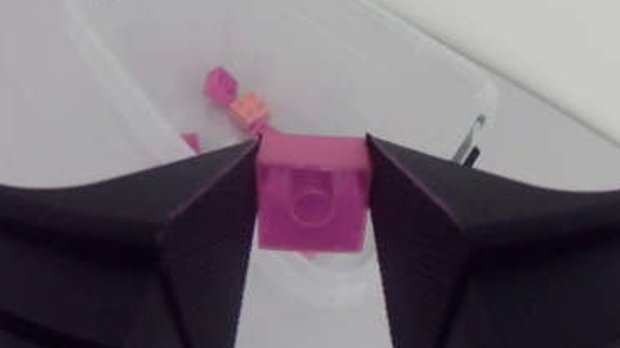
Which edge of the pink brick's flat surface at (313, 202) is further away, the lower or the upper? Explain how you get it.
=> Normal (right, down, forward): x=-0.02, y=0.45, z=-0.89
Result: lower
